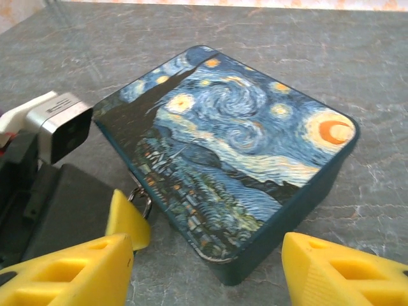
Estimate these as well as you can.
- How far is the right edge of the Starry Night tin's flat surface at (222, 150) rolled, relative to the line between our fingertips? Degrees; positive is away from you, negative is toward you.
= -10
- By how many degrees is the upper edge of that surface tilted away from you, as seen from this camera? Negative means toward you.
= 38
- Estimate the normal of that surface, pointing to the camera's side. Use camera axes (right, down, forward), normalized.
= x=-0.18, y=-0.60, z=-0.78
